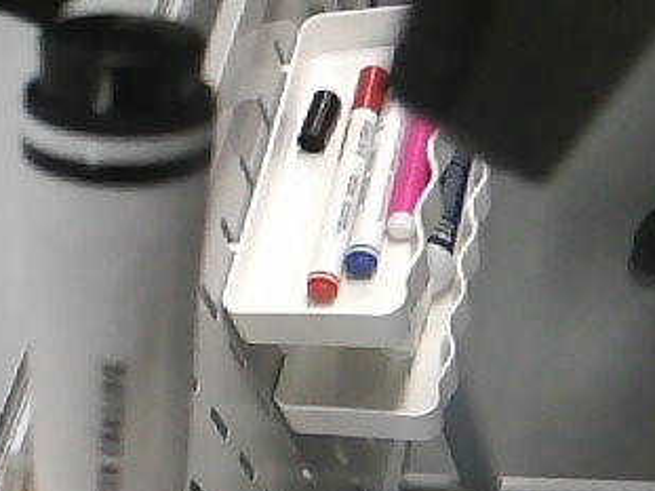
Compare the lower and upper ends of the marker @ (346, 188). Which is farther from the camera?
upper

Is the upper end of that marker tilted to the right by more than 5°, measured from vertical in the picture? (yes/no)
yes

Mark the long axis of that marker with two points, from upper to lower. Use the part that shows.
(378, 66) and (317, 303)

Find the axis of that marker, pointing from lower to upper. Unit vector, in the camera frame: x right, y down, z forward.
(0.18, -0.78, 0.60)

